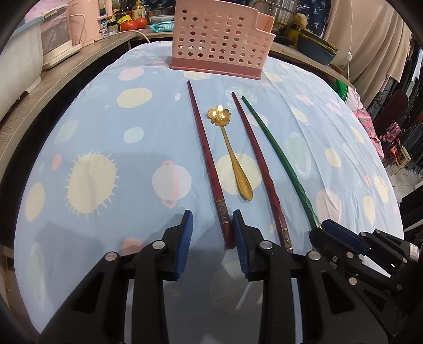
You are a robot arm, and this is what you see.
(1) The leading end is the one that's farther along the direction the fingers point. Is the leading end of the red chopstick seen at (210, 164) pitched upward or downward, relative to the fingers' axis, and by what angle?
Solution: 44 degrees up.
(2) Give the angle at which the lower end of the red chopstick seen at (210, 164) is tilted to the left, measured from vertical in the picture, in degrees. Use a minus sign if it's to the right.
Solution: -15
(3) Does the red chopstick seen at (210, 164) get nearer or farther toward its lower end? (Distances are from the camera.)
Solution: Nearer.
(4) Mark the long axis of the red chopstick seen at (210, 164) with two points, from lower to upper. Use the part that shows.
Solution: (232, 248) and (188, 80)
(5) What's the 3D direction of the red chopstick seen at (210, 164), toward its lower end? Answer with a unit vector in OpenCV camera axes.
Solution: x=0.22, y=0.84, z=-0.50
